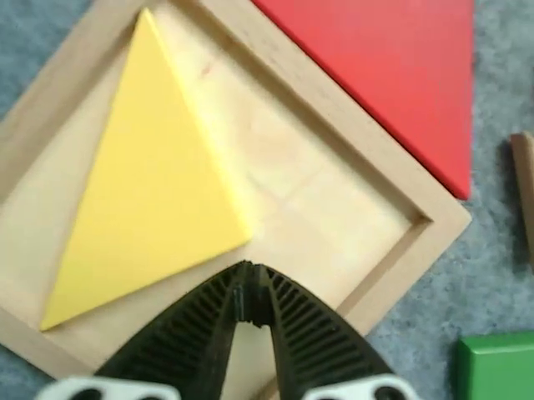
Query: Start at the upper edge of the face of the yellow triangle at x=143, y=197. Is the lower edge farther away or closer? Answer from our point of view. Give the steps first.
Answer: Normal (right, down, forward): x=0.05, y=0.17, z=-0.98
Result: Farther away.
